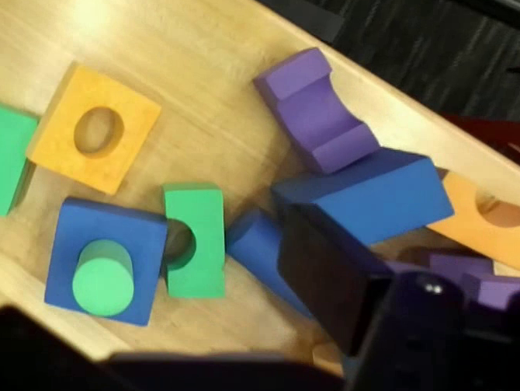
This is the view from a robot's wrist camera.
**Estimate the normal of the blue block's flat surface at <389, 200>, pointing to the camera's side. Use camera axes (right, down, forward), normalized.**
(0.24, 0.14, -0.96)

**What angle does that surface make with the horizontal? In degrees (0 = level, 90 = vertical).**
2°

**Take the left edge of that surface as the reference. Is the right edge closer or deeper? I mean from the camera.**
deeper

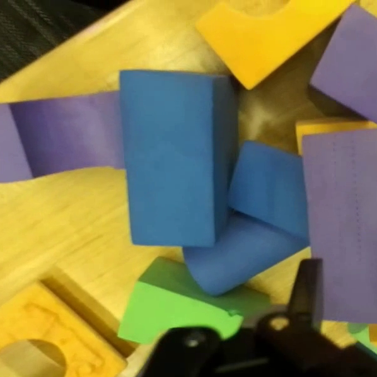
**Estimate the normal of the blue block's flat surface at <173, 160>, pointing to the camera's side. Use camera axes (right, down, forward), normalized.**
(-0.24, 0.18, -0.95)

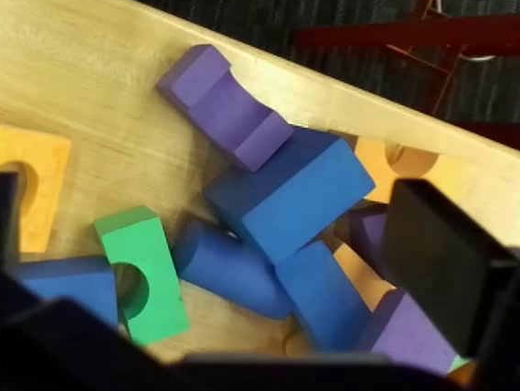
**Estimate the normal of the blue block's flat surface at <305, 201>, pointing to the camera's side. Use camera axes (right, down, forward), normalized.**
(0.38, 0.14, -0.92)

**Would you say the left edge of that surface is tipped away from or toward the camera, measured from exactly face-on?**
toward

